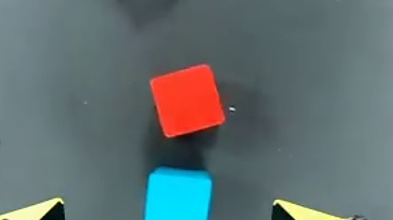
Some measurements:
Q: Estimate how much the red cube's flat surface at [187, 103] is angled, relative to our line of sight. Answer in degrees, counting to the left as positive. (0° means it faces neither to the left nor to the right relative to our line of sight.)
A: 2
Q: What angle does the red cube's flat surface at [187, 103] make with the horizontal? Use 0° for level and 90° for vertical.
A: 0 deg
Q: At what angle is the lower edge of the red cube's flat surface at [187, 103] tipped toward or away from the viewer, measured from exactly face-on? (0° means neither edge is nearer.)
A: 6 deg toward
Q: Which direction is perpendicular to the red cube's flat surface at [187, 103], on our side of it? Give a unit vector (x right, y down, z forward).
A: [-0.01, -0.09, -1.00]
